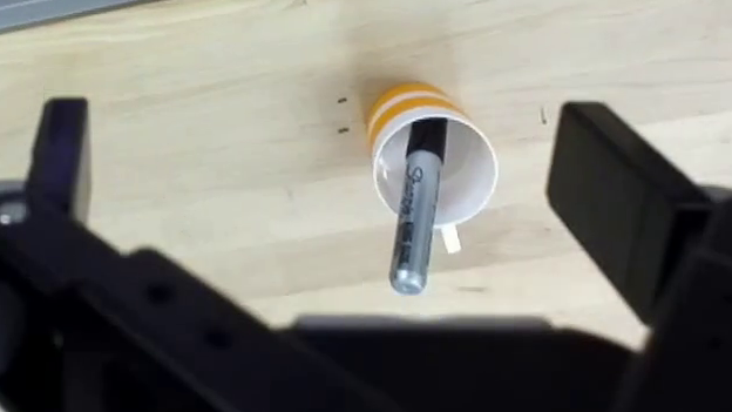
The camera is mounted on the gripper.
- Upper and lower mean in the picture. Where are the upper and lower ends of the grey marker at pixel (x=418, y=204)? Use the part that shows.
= (x=431, y=117) and (x=404, y=294)
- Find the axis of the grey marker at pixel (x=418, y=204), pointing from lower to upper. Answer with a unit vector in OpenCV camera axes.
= (0.18, -0.84, 0.52)
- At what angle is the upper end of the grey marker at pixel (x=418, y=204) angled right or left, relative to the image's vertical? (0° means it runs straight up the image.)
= 9 degrees right
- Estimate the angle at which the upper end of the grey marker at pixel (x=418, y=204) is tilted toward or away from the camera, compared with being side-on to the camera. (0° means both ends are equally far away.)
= 32 degrees away
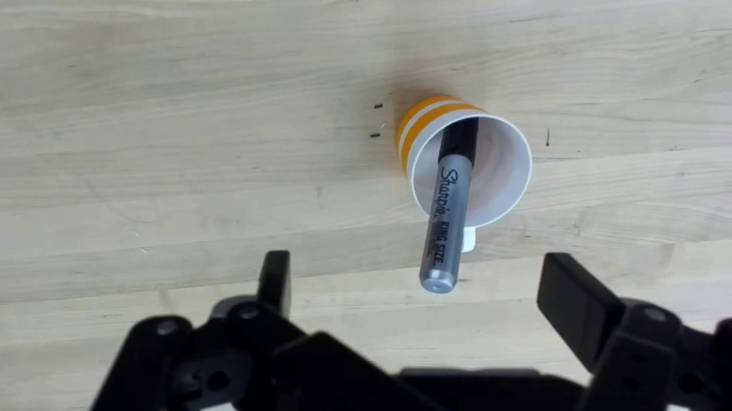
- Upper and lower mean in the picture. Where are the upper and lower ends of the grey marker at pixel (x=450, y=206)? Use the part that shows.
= (x=464, y=117) and (x=436, y=292)
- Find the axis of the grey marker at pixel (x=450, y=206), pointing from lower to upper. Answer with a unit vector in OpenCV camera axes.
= (0.22, -0.81, 0.54)
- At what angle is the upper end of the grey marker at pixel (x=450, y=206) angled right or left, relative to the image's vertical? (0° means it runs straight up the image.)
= 9 degrees right
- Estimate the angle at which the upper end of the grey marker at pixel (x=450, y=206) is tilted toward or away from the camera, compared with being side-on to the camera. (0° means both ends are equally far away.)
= 36 degrees away
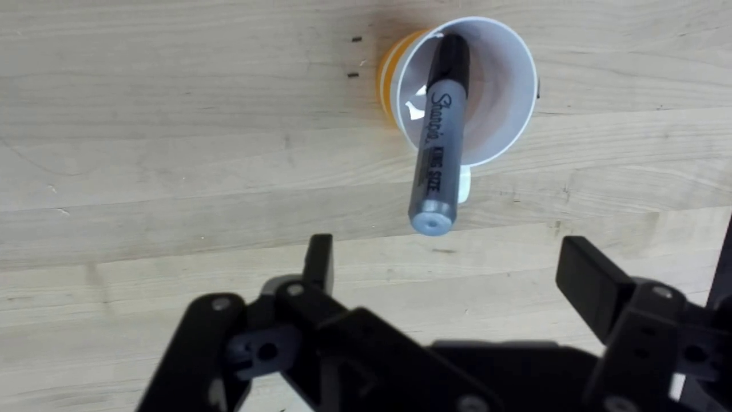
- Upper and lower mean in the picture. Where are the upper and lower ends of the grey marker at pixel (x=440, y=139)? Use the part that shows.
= (x=455, y=34) and (x=426, y=235)
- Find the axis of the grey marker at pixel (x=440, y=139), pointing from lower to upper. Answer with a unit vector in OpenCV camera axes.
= (0.20, -0.79, 0.58)
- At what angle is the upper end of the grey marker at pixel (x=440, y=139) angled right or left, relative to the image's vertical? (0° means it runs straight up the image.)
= 8 degrees right
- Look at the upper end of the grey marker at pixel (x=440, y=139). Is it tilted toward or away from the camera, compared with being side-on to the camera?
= away
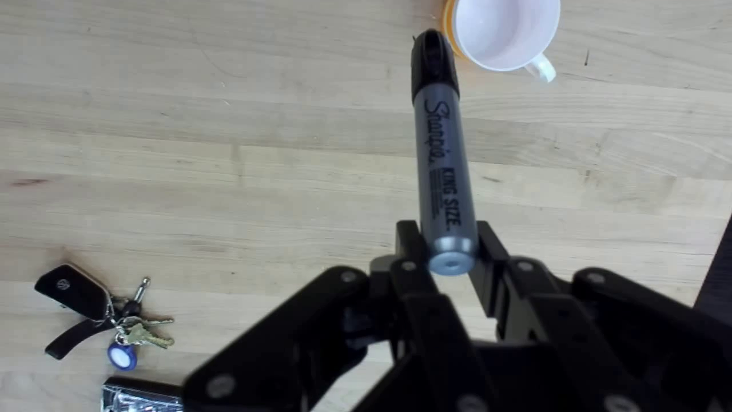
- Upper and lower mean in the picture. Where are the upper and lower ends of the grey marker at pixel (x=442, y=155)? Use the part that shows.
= (x=431, y=29) and (x=452, y=275)
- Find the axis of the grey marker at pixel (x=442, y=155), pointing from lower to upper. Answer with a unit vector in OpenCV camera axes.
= (0.04, -0.82, 0.58)
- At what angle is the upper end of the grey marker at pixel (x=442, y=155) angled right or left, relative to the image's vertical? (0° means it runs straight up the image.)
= 5 degrees left
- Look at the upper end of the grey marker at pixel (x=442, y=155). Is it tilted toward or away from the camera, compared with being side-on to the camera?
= away
